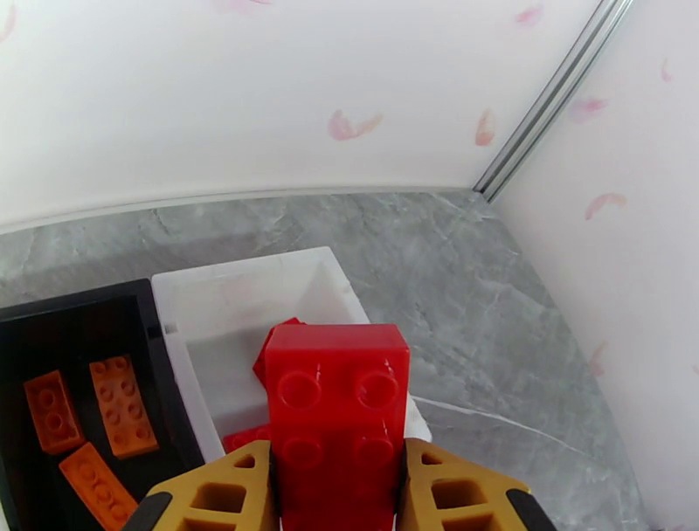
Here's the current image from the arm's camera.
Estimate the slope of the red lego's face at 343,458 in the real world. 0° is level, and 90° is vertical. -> 46°
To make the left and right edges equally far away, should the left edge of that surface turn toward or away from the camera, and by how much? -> Turn it away from the camera by 2°
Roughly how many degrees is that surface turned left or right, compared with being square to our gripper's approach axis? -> Right by 1°
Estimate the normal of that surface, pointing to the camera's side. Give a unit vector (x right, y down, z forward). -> x=0.05, y=0.05, z=-1.00
